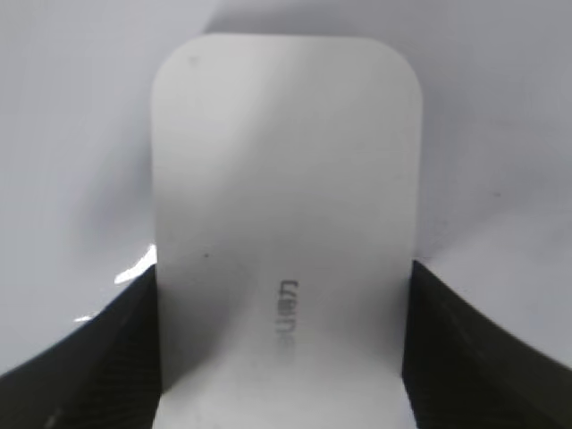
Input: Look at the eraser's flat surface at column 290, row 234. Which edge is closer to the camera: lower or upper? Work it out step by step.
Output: Normal (right, down, forward): (0.03, 0.20, -0.98)
Result: The upper edge
